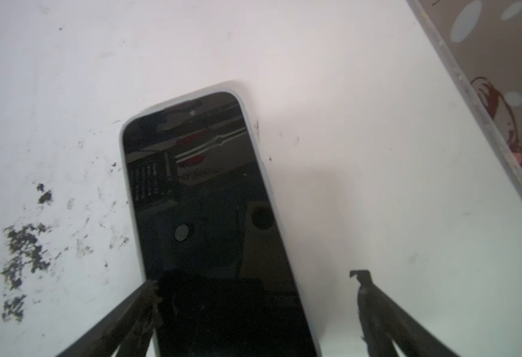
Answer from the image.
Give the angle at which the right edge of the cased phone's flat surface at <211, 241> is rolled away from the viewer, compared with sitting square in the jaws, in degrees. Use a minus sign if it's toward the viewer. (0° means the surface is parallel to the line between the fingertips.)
-2
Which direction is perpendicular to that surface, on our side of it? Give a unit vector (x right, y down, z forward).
[-0.01, -0.16, -0.99]
